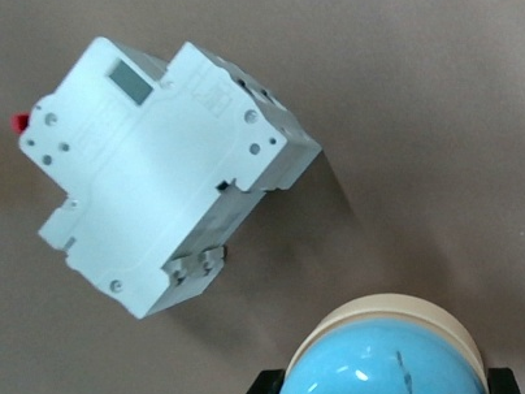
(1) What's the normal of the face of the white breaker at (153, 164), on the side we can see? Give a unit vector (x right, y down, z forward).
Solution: x=-0.39, y=0.02, z=-0.92
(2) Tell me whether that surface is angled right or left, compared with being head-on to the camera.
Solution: Left
